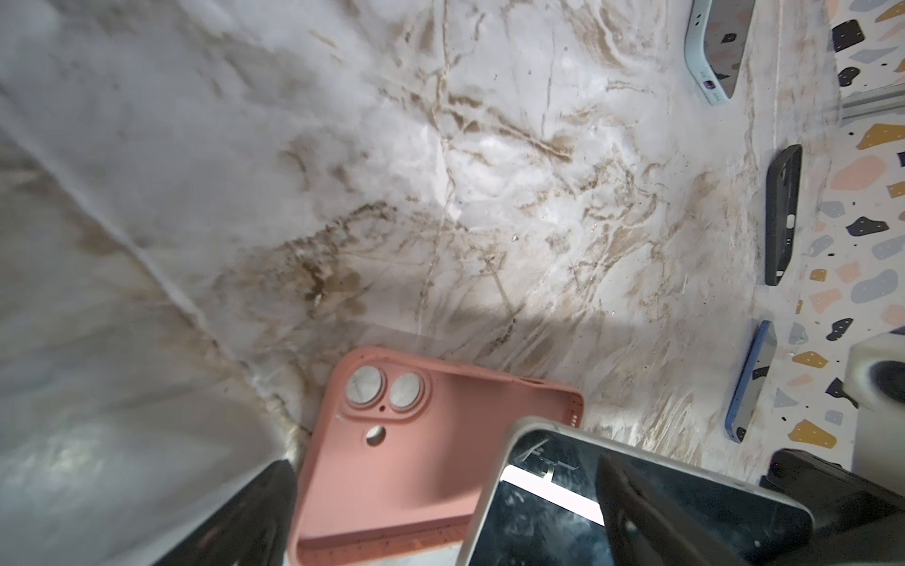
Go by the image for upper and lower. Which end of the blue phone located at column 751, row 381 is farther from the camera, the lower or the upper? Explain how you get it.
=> Ends: lower column 731, row 439; upper column 772, row 321
Axis, upper to lower (right, down, forward): (-0.44, 0.89, -0.15)
Result: the upper end
